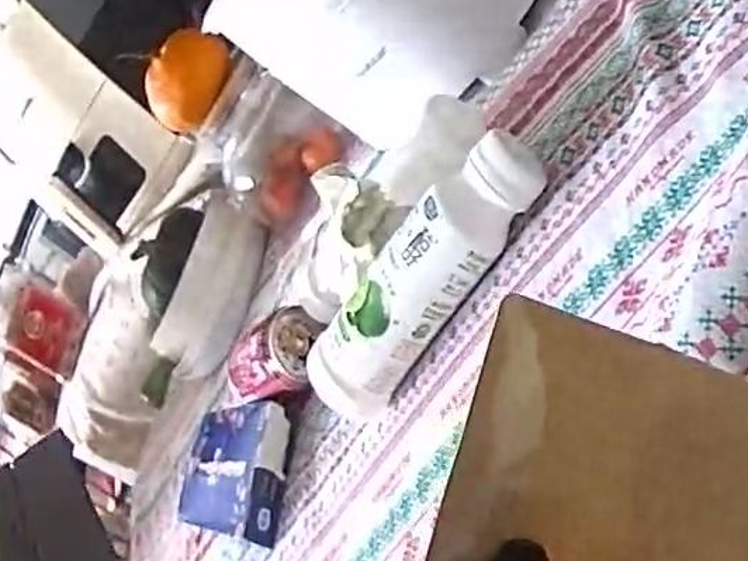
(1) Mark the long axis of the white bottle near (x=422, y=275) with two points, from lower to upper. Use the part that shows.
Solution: (x=329, y=408) and (x=525, y=148)
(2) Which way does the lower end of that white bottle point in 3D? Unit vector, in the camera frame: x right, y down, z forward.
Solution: x=-0.58, y=0.71, z=0.40
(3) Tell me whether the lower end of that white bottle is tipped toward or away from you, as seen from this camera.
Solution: away
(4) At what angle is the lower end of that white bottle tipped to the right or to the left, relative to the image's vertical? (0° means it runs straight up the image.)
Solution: left by 37 degrees
